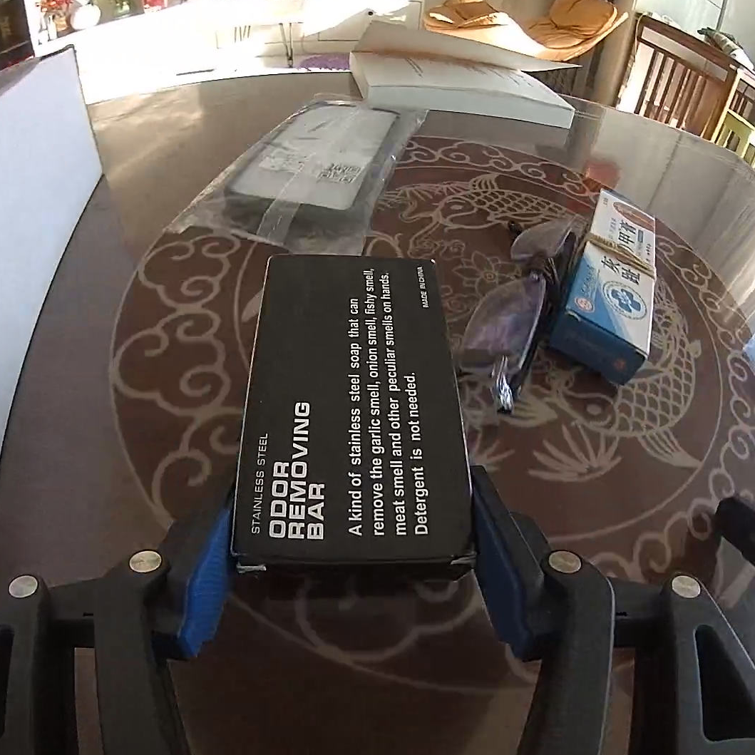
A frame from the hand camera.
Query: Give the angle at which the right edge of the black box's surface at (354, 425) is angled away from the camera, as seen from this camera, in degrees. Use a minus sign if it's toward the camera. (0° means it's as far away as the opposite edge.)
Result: 4
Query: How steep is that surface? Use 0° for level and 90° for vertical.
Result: 1 degree
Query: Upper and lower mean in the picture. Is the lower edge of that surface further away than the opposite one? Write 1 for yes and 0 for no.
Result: 0
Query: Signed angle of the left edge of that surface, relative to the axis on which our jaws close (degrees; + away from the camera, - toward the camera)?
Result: -2
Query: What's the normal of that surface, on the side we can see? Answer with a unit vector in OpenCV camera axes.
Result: (0.11, -0.57, -0.81)
